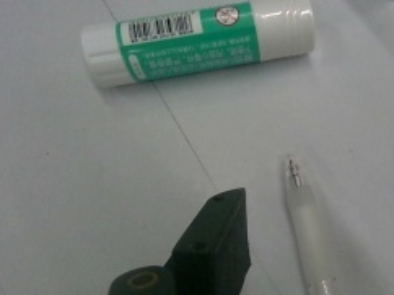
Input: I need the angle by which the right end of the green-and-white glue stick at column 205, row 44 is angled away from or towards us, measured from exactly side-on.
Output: 4 degrees towards us
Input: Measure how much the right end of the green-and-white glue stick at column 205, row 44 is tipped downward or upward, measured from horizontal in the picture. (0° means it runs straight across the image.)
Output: 7 degrees upward
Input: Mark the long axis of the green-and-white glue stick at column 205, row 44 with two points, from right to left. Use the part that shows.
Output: column 314, row 32 and column 83, row 58
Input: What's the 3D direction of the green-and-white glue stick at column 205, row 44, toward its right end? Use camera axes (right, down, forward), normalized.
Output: x=0.98, y=-0.16, z=-0.14
